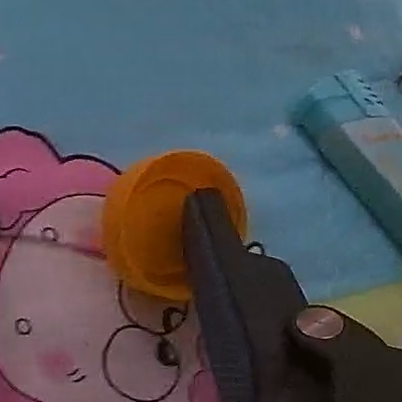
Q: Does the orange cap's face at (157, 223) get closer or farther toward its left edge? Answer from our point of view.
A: closer
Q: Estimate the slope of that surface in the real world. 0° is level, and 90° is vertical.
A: 29 deg
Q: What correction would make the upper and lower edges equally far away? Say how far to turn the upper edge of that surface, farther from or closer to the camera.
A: turn it farther from the camera by 4 deg
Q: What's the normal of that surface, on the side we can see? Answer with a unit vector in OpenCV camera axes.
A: x=0.44, y=0.03, z=-0.90
